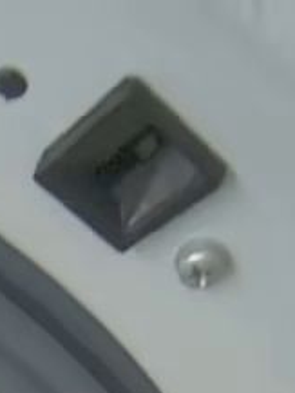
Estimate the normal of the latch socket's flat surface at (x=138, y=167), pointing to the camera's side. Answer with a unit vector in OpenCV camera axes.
x=-0.18, y=0.68, z=-0.71
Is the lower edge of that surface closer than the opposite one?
nope
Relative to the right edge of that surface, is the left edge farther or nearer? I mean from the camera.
farther
